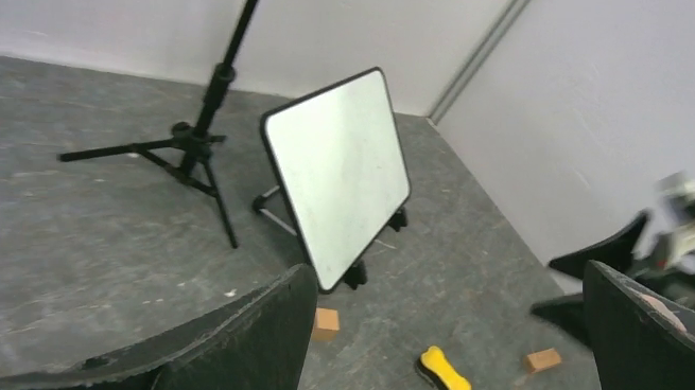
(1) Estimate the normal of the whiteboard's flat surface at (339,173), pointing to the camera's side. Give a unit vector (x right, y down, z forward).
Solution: (0.85, -0.07, -0.52)
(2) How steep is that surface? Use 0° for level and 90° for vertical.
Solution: 43 deg
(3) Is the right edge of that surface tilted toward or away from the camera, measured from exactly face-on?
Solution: away from the camera
